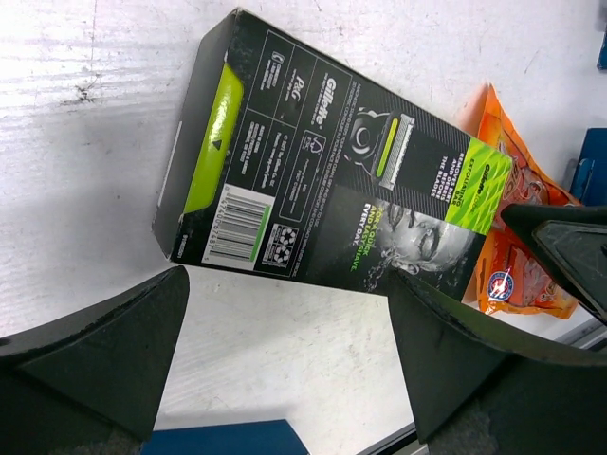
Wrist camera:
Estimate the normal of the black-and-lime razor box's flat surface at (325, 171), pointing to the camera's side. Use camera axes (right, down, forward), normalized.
[0.48, 0.23, -0.85]
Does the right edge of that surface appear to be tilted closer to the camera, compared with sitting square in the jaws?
No.
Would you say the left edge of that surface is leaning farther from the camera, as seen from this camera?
No.
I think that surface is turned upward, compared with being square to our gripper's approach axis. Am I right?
Yes.
